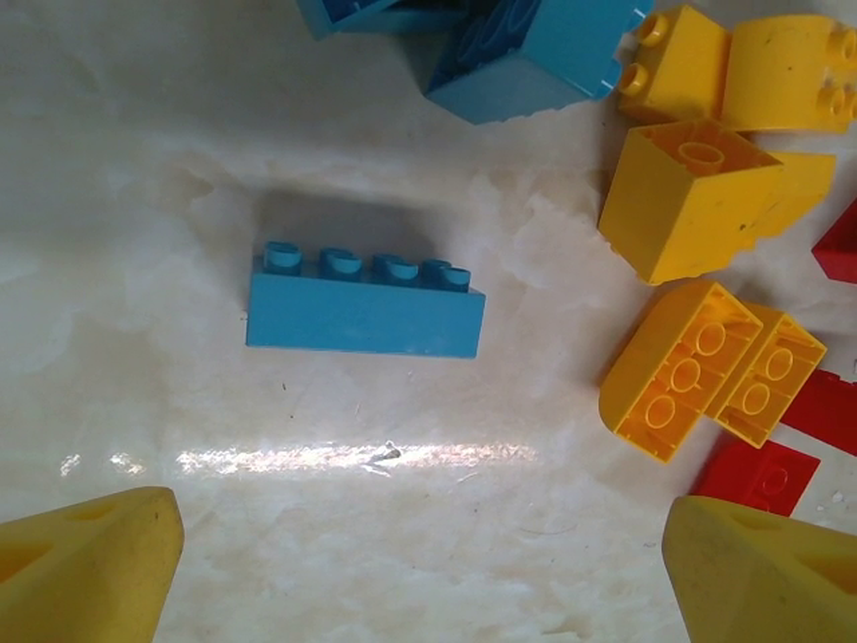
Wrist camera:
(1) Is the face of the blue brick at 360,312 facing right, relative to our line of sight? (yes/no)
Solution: yes
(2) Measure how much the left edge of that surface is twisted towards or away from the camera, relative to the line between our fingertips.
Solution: towards by 17 degrees
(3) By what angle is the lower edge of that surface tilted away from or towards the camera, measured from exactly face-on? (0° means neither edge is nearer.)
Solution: away by 13 degrees
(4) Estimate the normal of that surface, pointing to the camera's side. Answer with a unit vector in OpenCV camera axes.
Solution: x=0.31, y=0.24, z=-0.92
